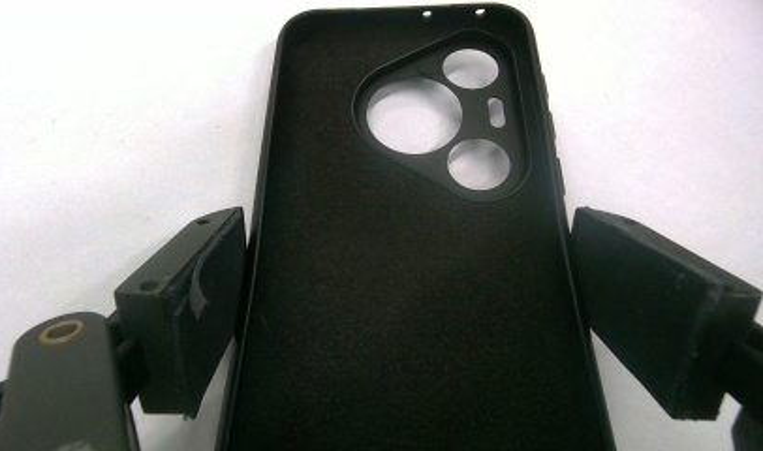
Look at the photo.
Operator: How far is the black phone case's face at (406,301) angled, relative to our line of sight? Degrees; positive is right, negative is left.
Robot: 6
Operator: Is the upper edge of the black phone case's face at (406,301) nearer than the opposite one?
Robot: No
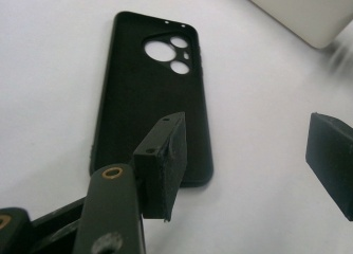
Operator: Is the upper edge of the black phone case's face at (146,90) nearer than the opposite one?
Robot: No
